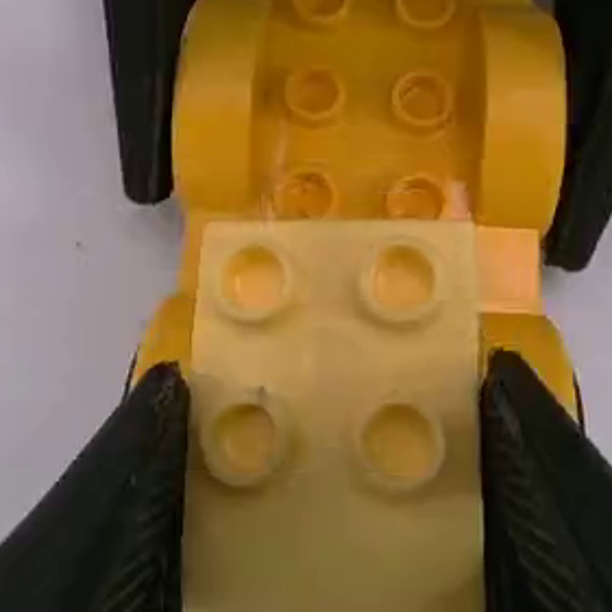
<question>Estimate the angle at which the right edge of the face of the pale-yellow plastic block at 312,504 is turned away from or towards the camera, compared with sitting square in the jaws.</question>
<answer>Towards the camera by 6°</answer>
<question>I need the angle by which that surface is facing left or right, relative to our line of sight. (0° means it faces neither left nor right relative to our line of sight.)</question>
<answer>Left by 7°</answer>
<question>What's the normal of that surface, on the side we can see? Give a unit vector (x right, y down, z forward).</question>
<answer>x=-0.13, y=-0.14, z=-0.98</answer>
